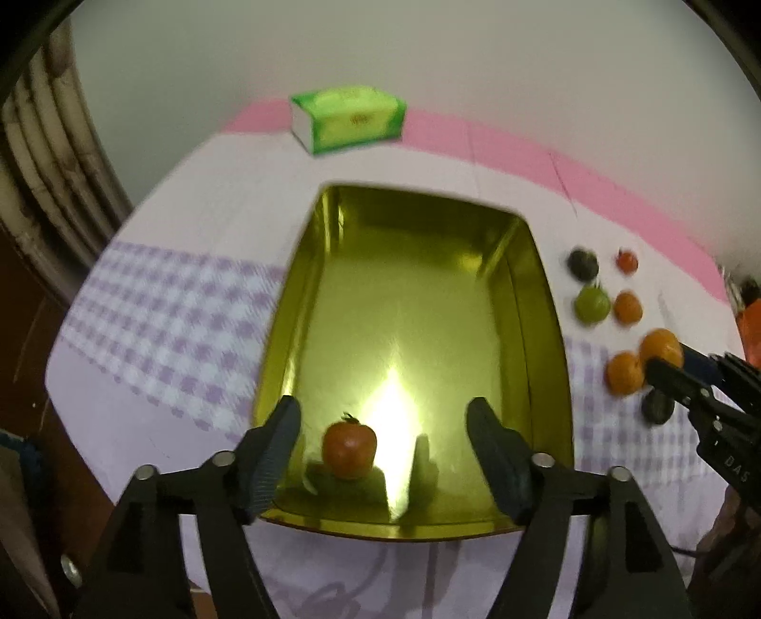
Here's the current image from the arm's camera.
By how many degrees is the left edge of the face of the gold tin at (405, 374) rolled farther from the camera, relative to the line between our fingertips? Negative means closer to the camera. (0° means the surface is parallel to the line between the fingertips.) -5
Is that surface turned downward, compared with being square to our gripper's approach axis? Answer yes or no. no
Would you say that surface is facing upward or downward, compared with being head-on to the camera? up
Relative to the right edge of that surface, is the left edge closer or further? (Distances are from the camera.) closer
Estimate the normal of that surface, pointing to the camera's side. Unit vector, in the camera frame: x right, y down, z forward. (0.09, -0.50, -0.86)
